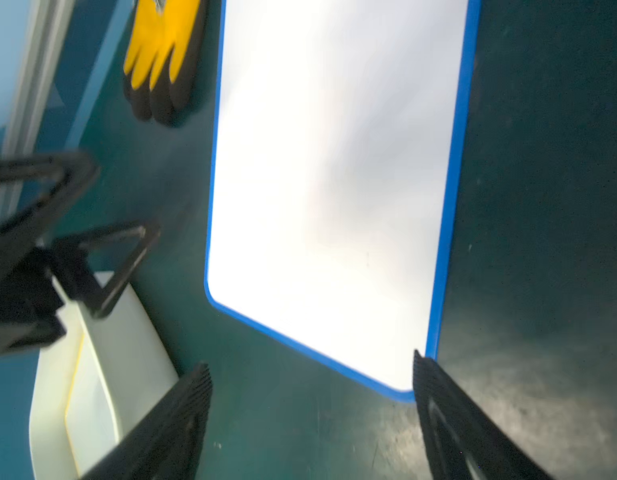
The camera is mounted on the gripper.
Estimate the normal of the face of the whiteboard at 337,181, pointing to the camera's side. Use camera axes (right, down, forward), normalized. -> x=-0.56, y=0.03, z=-0.83
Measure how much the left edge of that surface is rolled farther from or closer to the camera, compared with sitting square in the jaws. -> 35 degrees farther.
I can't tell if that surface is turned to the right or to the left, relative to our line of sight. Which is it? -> Left.
